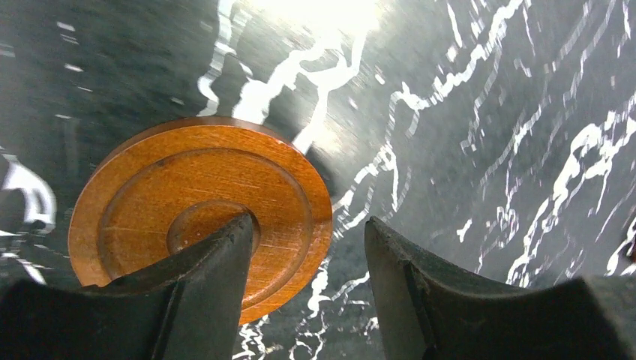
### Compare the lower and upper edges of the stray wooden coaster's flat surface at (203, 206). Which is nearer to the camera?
The upper edge

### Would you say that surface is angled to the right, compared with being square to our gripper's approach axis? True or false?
True

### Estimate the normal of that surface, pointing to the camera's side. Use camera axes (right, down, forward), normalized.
x=0.32, y=0.43, z=-0.85

